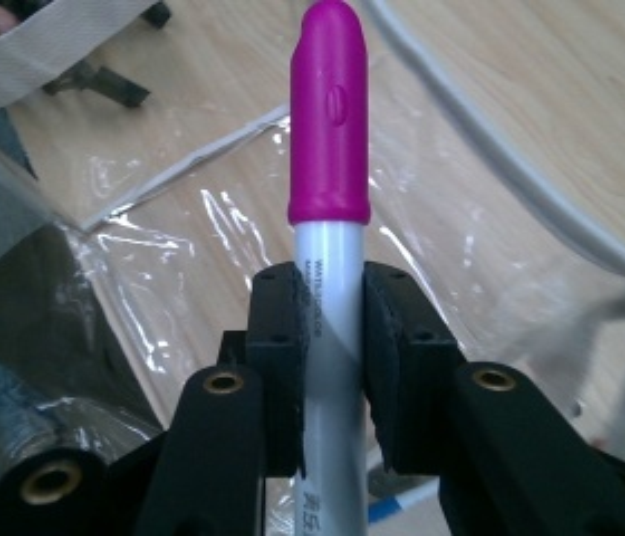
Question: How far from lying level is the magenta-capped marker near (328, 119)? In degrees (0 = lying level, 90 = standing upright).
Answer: 14°

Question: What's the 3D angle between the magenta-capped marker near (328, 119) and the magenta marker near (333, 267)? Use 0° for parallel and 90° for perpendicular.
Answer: 3°

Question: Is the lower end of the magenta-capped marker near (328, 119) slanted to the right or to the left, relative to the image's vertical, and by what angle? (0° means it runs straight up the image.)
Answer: 2° left

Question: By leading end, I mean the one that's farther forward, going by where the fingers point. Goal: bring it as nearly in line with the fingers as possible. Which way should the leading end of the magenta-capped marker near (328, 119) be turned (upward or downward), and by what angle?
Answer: Turn it 68° down

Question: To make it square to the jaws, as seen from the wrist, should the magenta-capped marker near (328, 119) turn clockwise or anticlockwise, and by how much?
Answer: Turn it 2° anticlockwise

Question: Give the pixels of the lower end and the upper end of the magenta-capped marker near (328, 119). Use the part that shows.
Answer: (324, 225) and (333, 1)

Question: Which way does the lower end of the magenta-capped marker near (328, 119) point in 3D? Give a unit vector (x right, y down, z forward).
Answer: (-0.04, 1.00, -0.07)

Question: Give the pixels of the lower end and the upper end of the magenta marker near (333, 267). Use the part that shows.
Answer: (337, 534) and (328, 0)

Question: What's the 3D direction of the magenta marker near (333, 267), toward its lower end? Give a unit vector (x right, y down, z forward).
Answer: (0.01, 1.00, -0.09)

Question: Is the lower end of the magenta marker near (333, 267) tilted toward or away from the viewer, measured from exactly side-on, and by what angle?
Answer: 7° toward

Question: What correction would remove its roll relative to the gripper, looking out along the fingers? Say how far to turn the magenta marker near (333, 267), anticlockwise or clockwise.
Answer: Turn it 1° clockwise

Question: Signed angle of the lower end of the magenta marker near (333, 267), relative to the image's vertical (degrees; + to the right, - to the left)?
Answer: 1

